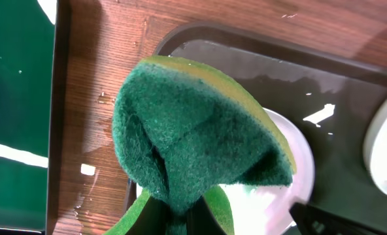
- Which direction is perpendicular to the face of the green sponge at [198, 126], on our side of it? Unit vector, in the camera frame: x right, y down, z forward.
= (0.09, 0.26, -0.96)
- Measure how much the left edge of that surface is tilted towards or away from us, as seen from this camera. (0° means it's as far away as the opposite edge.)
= 7 degrees towards.
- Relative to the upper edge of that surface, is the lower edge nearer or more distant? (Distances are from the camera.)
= More distant.
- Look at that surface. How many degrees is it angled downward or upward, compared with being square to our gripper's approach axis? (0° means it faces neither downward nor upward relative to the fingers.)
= 11 degrees up.
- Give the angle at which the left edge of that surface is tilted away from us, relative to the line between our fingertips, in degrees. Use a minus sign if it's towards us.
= -1
